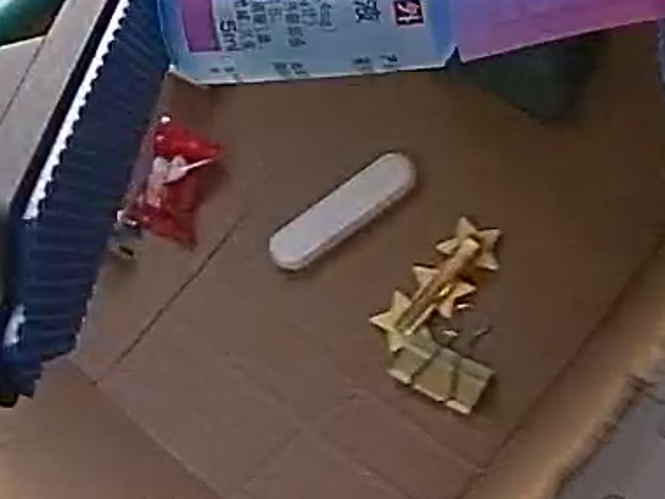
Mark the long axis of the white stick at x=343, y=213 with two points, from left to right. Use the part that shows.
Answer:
x=272, y=263 and x=413, y=162
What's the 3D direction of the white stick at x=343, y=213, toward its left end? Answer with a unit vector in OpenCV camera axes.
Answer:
[-0.80, 0.59, 0.11]
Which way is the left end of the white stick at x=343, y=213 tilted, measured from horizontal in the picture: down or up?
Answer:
down
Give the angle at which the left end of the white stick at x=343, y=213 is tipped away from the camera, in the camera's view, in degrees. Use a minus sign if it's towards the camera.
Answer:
5
